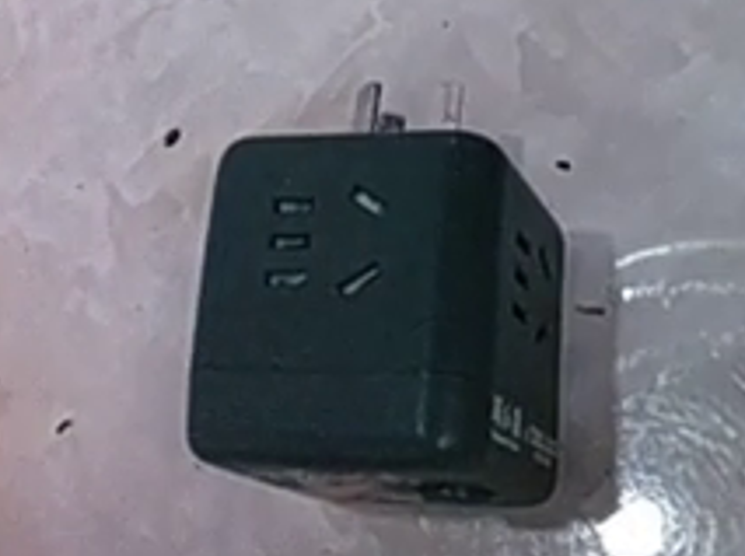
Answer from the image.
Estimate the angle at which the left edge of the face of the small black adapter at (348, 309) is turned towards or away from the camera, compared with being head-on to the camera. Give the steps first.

Normal (right, down, forward): x=-0.39, y=-0.28, z=-0.88
Result: Away by 25 degrees

